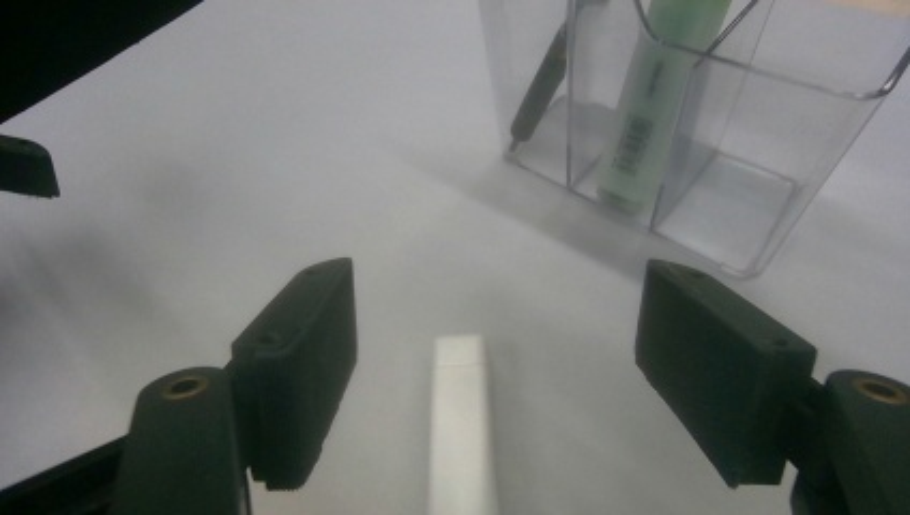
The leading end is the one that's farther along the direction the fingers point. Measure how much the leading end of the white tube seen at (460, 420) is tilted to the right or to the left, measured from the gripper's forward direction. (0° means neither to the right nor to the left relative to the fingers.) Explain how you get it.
Ends: upper (458, 336); lower (462, 514)
Axis, lower to upper (right, down, forward): [-0.02, -0.81, 0.58]
Fingers: [-0.01, -0.31, 0.95]
Result: 1 degree left.

